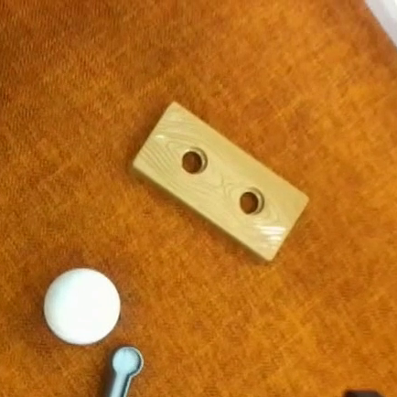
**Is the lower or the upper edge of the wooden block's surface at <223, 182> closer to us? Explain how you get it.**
Normal (right, down, forward): [0.35, -0.19, -0.92]
Result: the lower edge

